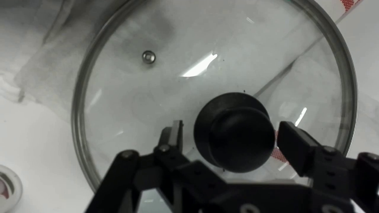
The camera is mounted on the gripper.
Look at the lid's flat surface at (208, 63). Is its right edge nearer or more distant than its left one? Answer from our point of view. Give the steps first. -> Normal (right, down, forward): (0.10, 0.16, -0.98)
Result: more distant
